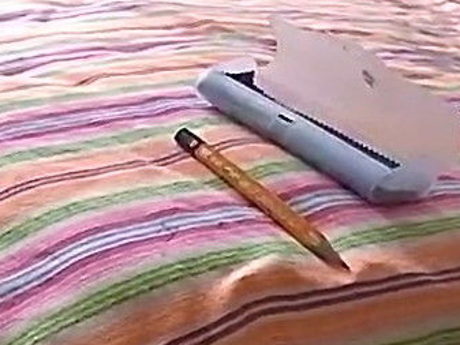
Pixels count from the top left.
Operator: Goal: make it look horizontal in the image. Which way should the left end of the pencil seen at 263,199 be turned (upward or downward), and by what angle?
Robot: Turn it down by 39 deg.
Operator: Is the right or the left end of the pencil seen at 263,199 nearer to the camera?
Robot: Right.
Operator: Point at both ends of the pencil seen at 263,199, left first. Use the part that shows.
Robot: 176,132 and 347,270
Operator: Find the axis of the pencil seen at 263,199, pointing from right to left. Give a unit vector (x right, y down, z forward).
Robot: [-0.56, -0.45, 0.69]
